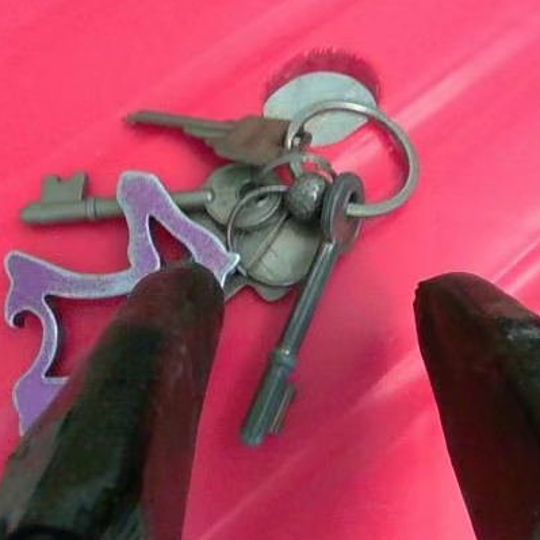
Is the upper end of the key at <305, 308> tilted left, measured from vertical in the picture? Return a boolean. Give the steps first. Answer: Ends: upper <357, 175>; lower <251, 446>
Result: False
